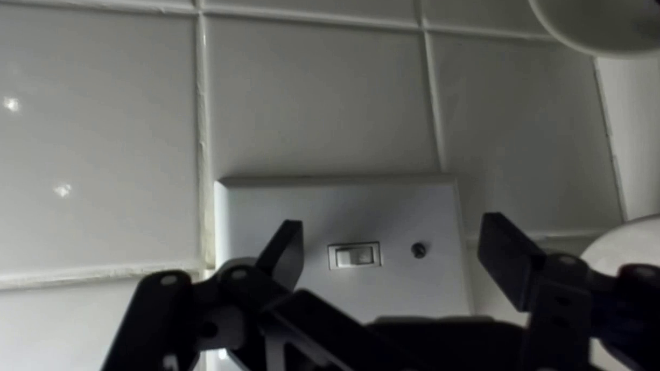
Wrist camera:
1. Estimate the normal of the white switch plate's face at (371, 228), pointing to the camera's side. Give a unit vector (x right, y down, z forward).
x=0.32, y=-0.16, z=-0.93
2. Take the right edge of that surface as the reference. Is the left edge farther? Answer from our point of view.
no
